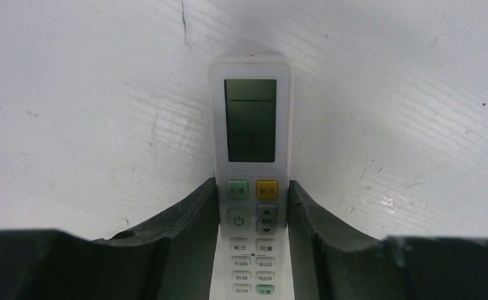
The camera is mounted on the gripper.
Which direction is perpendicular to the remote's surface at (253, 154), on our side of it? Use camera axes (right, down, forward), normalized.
x=-0.07, y=0.44, z=-0.89

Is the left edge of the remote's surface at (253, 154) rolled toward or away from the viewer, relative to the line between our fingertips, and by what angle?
Toward by 1°

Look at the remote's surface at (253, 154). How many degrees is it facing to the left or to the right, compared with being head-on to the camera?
Left by 2°

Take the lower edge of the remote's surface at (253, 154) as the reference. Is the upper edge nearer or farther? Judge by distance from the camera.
Nearer

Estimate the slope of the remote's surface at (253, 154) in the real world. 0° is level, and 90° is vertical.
3°

